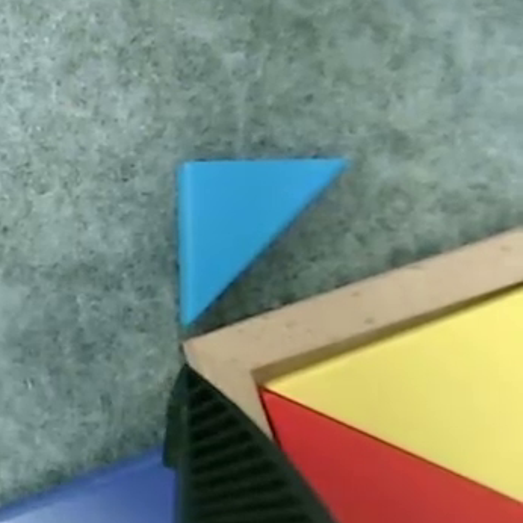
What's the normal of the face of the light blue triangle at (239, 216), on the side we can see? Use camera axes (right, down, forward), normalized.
(0.21, -0.08, -0.97)
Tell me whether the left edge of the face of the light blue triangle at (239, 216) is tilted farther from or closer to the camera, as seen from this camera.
Closer.
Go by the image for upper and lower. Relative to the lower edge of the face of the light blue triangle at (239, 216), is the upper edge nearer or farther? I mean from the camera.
Farther.
